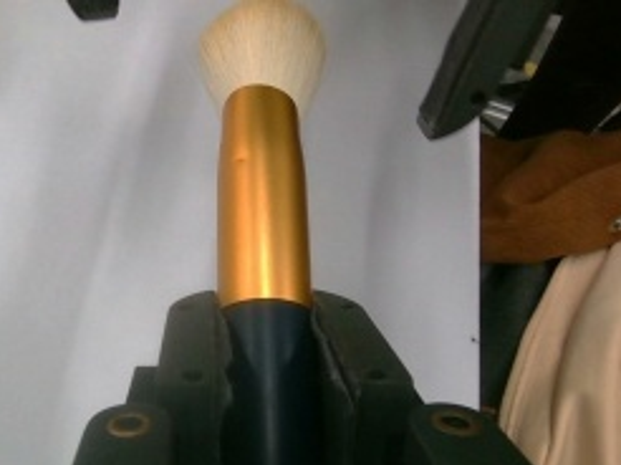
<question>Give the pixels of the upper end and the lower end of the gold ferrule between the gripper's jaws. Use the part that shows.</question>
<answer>(x=261, y=86) and (x=264, y=305)</answer>
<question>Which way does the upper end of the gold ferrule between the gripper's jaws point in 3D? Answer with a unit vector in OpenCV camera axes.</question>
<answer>[-0.05, -0.88, 0.47]</answer>
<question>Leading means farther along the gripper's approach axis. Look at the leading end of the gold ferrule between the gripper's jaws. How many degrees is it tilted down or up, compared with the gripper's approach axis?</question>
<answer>52° up.</answer>
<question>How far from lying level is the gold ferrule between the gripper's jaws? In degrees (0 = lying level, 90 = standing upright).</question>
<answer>3°.</answer>
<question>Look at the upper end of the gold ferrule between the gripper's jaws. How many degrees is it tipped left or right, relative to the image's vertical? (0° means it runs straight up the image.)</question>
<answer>1° left.</answer>
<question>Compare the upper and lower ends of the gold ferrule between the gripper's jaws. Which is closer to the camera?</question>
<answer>Lower.</answer>
